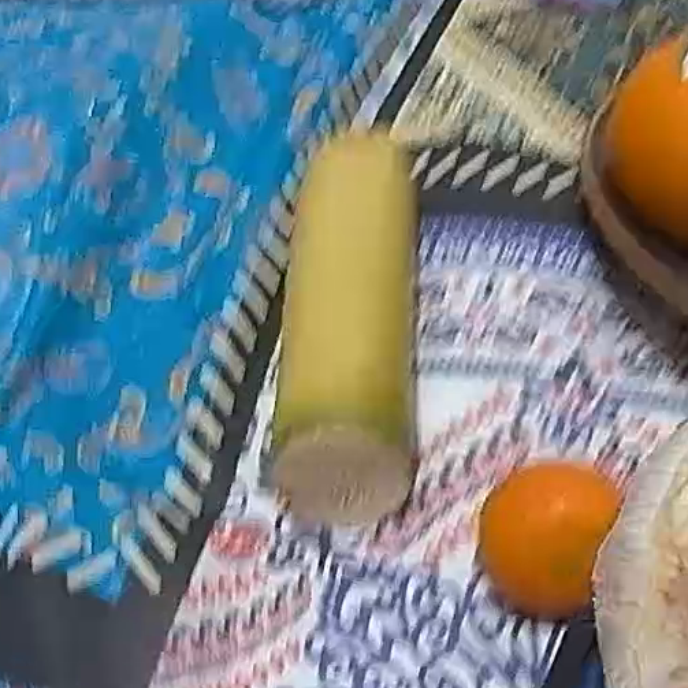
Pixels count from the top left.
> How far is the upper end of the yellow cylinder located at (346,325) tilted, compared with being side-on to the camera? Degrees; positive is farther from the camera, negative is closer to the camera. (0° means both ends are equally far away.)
38
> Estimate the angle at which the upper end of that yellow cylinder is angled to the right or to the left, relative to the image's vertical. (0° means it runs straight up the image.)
to the right by 3°
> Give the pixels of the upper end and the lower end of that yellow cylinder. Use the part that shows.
(365,129) and (343,523)
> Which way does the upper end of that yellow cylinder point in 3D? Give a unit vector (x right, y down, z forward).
(0.03, -0.82, 0.57)
